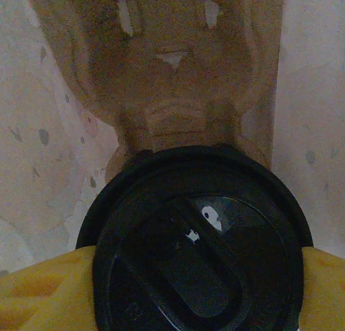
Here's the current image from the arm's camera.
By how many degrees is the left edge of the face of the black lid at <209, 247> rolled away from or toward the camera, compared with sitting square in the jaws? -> toward by 5 degrees
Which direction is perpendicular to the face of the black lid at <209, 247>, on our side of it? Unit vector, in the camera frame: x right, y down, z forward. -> x=-0.01, y=-0.01, z=-1.00
